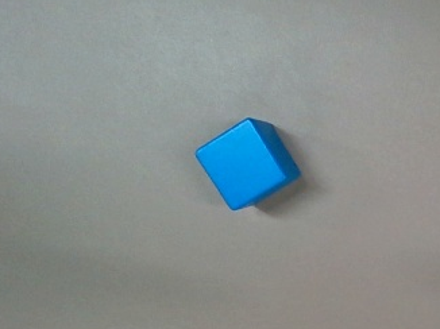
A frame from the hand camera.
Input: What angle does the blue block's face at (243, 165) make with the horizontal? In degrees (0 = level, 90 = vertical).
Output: 1 deg
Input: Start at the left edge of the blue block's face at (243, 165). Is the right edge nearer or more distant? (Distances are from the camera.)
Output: nearer
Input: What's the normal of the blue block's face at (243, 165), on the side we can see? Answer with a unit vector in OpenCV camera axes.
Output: (-0.32, 0.03, -0.95)
